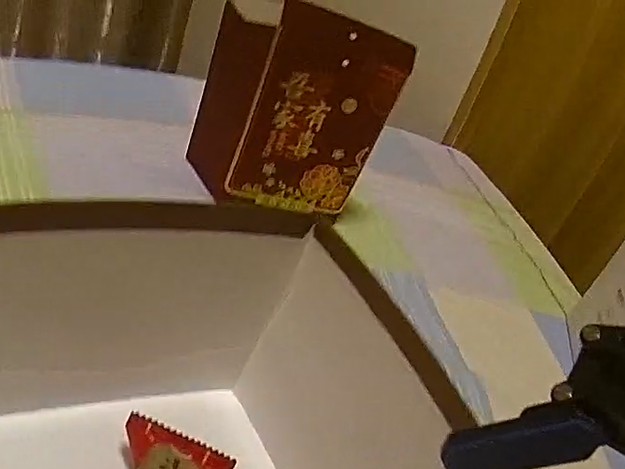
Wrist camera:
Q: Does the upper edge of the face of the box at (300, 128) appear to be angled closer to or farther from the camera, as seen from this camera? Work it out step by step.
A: Normal (right, down, forward): x=0.38, y=0.60, z=-0.71
Result: closer
